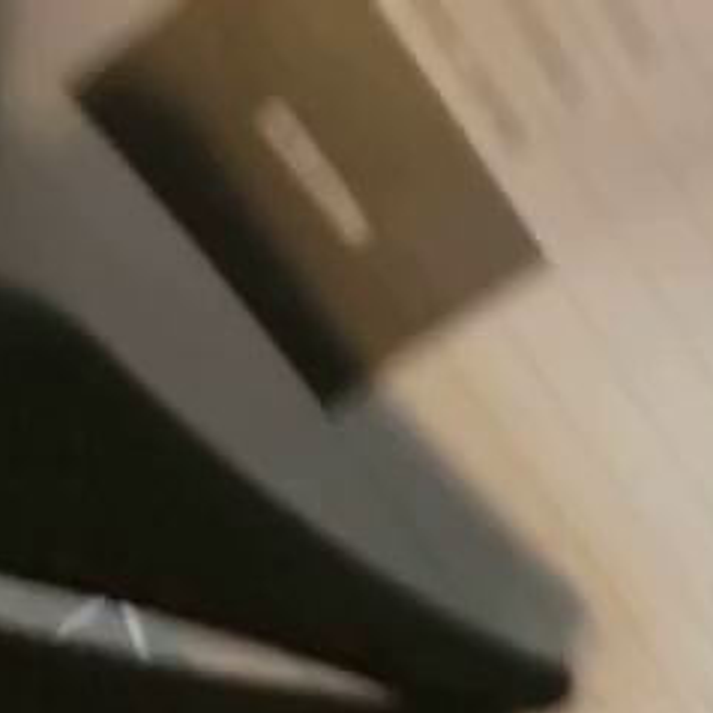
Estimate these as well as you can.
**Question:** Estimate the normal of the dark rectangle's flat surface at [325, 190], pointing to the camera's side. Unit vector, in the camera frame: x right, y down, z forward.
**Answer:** (0.08, 0.21, -0.97)

